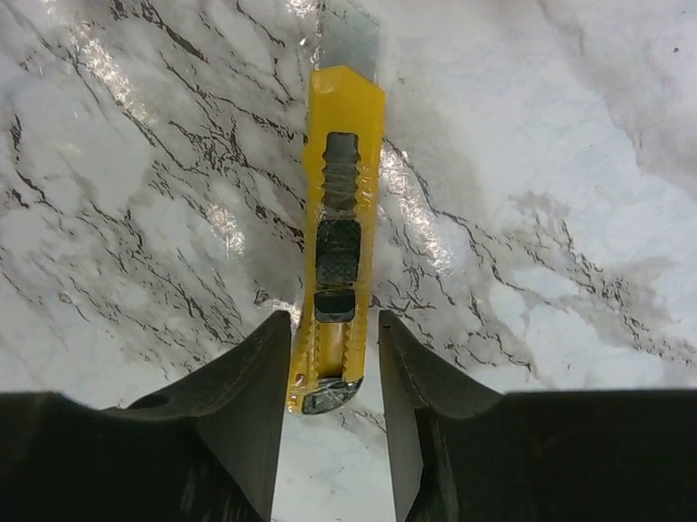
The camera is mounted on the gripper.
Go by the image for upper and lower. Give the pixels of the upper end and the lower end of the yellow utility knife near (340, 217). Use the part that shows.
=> (353, 1) and (329, 415)
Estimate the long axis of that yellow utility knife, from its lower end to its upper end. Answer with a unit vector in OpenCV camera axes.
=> (0.06, -0.95, -0.29)
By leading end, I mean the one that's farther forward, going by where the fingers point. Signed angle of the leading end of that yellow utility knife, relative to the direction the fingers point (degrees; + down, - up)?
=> -58
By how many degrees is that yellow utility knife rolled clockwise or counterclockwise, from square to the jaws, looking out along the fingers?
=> 5 degrees clockwise
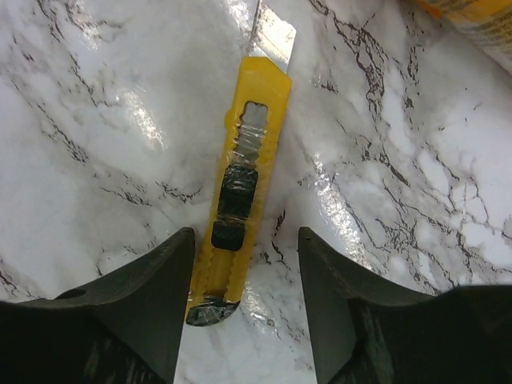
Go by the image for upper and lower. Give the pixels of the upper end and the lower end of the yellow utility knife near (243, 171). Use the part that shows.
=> (279, 6) and (209, 327)
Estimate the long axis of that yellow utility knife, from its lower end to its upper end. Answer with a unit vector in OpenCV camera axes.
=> (0.22, -0.96, -0.19)
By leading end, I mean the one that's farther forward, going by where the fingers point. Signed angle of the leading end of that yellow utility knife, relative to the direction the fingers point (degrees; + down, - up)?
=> -52
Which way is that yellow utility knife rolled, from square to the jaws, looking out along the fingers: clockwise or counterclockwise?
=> clockwise
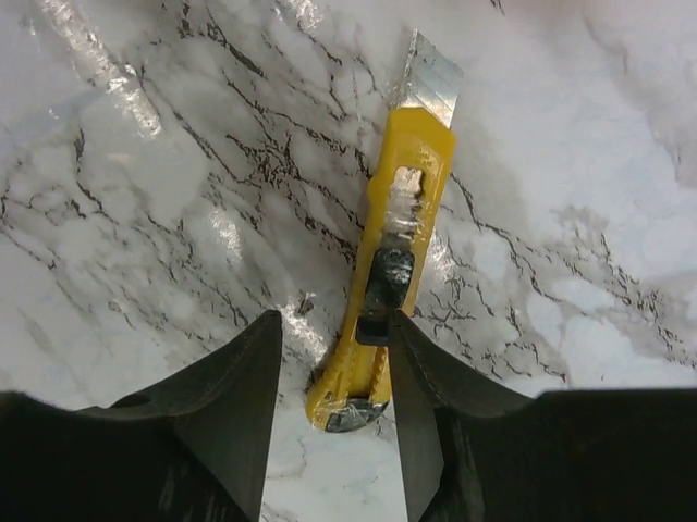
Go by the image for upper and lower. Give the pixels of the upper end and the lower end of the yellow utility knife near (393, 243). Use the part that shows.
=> (449, 39) and (339, 434)
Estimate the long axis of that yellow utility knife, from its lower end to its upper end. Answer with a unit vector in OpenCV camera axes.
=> (0.23, -0.92, -0.33)
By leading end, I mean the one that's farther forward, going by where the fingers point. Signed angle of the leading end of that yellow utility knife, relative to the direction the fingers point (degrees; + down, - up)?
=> -60
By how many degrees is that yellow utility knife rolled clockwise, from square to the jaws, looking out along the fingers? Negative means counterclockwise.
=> 16
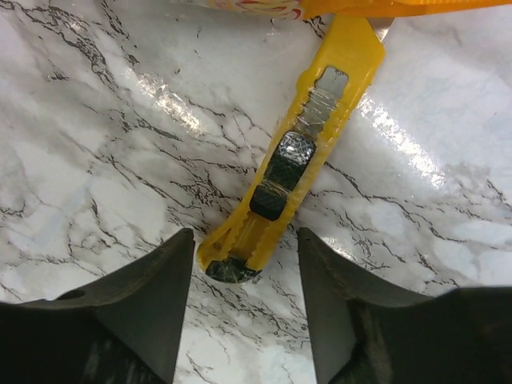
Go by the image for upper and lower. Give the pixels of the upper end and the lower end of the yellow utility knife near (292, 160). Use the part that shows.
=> (369, 18) and (225, 285)
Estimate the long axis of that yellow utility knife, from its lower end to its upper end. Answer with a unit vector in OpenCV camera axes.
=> (0.42, -0.83, -0.37)
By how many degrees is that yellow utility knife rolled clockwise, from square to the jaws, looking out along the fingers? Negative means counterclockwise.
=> 28
